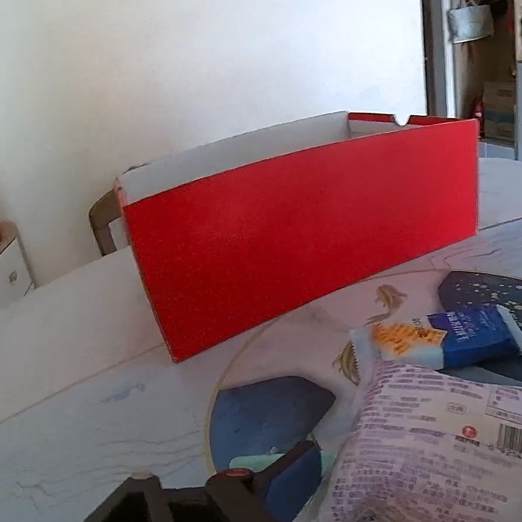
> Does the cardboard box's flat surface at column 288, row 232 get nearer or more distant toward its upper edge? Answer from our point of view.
Nearer
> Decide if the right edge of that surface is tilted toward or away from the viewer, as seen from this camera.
Away
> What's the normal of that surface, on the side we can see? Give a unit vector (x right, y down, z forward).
[0.36, 0.32, -0.87]
